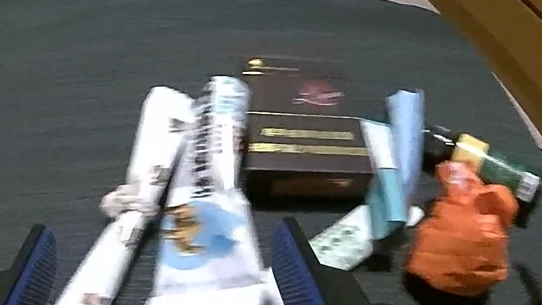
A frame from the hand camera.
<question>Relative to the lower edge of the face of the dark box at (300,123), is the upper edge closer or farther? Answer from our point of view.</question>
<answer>farther</answer>
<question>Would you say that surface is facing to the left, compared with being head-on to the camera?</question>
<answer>no</answer>
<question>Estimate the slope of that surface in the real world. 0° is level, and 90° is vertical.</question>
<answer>1°</answer>
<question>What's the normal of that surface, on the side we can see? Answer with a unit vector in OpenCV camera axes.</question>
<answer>(0.15, -0.66, -0.73)</answer>
